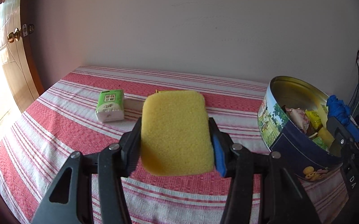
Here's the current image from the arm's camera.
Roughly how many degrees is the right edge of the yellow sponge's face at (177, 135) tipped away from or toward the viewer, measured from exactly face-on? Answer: away by 2°
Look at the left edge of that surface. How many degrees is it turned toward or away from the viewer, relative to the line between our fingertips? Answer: 0°
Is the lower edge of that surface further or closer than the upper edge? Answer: closer
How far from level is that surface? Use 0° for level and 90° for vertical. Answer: 22°
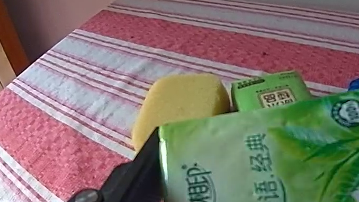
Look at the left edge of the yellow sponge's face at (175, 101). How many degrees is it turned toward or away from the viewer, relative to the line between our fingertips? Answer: away by 3°
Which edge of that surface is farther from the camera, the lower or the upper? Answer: upper
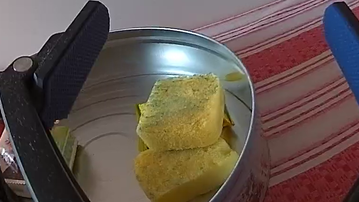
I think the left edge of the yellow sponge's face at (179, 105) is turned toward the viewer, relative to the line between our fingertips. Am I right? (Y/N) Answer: N
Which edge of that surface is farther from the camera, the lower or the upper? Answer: upper
